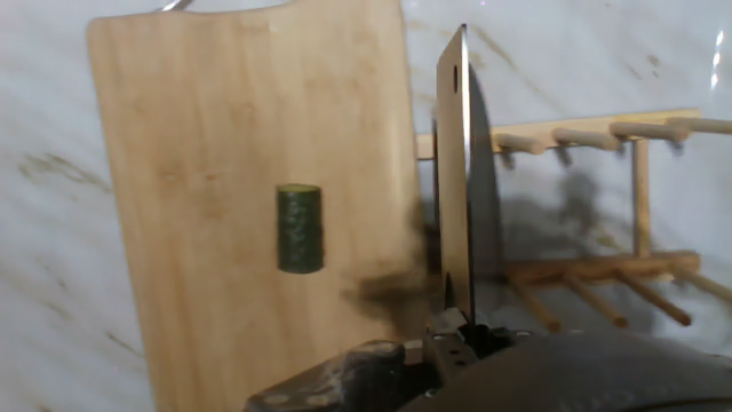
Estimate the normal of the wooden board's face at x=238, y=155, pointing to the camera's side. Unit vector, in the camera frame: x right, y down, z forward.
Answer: x=-0.03, y=0.16, z=-0.99
